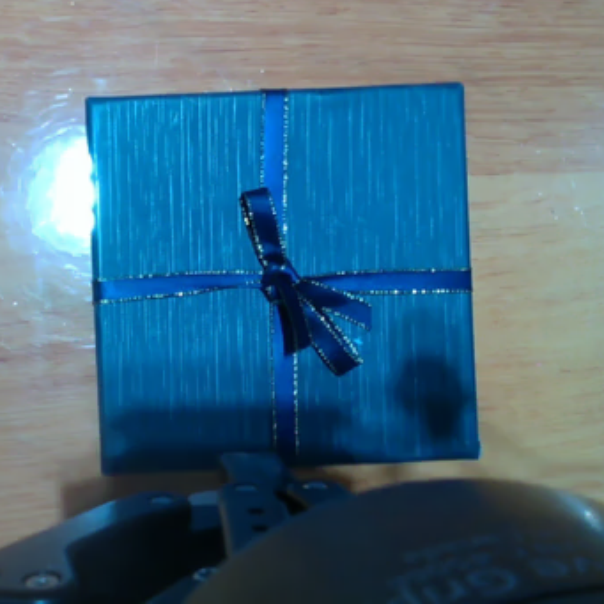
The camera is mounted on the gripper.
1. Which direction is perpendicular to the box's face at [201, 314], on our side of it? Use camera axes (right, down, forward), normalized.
[0.25, 0.00, -0.97]
